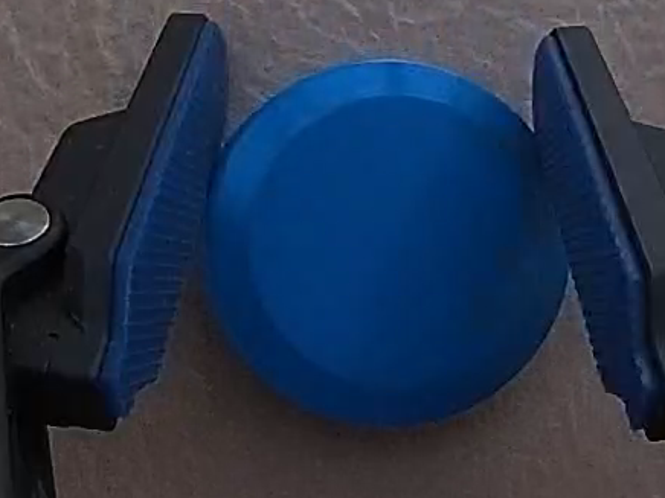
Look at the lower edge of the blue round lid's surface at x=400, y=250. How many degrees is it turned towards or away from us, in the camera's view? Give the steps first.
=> Normal (right, down, forward): x=0.08, y=0.06, z=-0.99
Result: 4 degrees away
